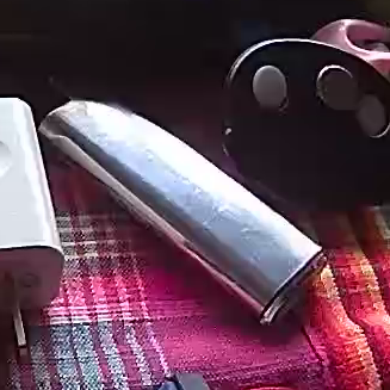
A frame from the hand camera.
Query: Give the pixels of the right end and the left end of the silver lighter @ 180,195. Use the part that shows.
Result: 303,290 and 54,104
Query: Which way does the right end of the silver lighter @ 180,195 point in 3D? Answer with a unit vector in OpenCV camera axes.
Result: x=0.77, y=0.56, z=-0.31
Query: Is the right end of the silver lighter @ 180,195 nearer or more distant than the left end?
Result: nearer
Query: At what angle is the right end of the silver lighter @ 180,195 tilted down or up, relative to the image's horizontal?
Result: down by 37 degrees
